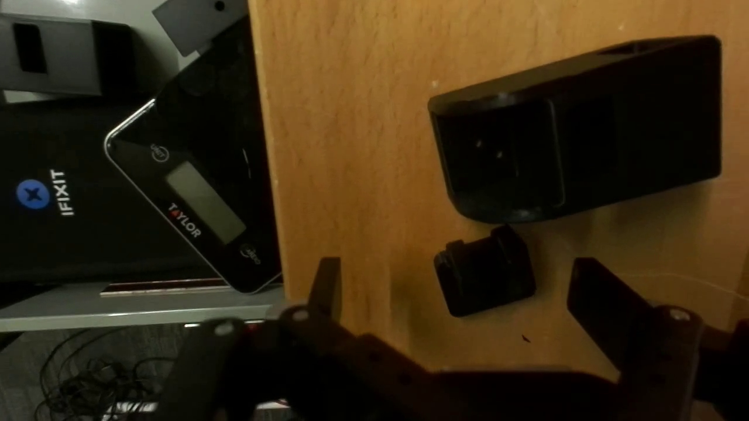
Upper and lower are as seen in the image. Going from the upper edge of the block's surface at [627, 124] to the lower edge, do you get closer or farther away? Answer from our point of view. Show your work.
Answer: Normal (right, down, forward): x=0.05, y=0.34, z=-0.94
Result: farther away
